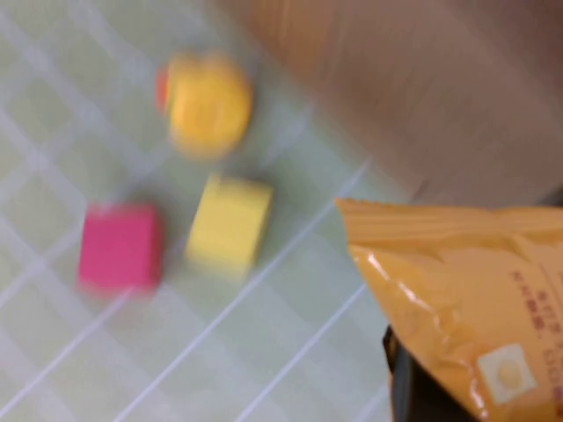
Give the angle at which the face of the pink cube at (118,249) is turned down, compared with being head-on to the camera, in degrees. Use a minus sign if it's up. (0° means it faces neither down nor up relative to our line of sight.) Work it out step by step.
Normal (right, down, forward): (0.01, -0.11, -0.99)
Result: -3
